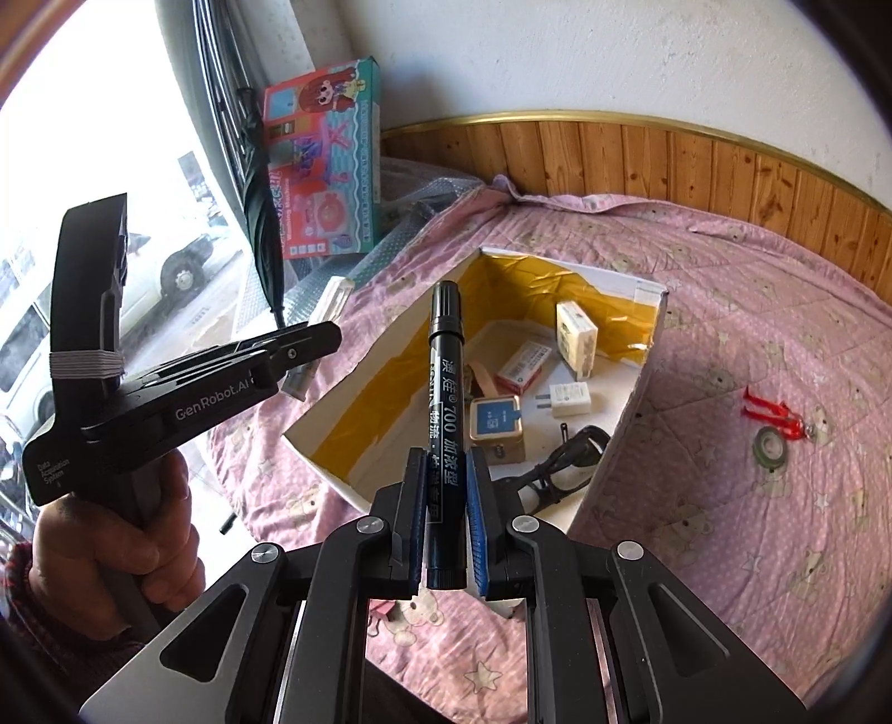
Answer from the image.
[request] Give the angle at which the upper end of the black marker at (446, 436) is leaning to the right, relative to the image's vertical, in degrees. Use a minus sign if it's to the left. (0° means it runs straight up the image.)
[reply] 0
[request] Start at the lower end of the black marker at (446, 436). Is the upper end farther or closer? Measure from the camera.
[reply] Farther.
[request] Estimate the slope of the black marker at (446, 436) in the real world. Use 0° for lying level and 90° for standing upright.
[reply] 10 deg.
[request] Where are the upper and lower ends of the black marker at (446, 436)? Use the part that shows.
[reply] (446, 281) and (446, 589)
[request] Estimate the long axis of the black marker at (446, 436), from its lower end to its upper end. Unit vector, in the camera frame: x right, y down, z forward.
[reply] x=0.00, y=-0.85, z=0.53
